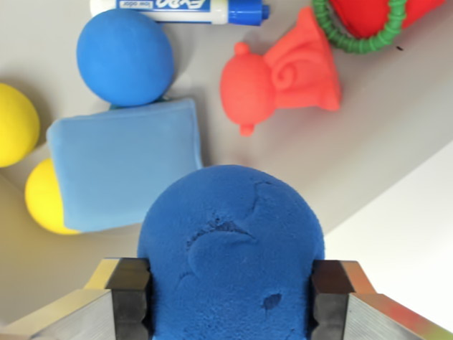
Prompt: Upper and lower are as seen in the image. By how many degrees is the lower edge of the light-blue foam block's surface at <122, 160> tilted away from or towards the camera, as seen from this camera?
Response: Towards the camera by 8°.

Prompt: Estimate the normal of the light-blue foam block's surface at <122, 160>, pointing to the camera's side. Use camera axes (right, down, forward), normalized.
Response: [0.39, -0.11, -0.91]

